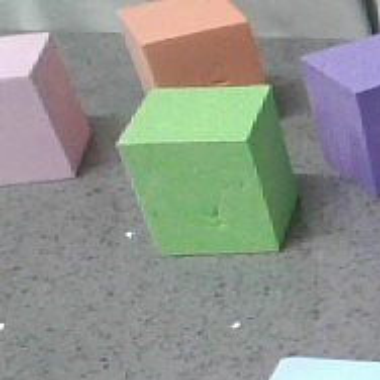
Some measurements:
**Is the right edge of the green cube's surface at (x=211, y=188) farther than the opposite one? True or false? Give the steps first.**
Normal (right, down, forward): x=-0.25, y=0.51, z=-0.82
Result: False.

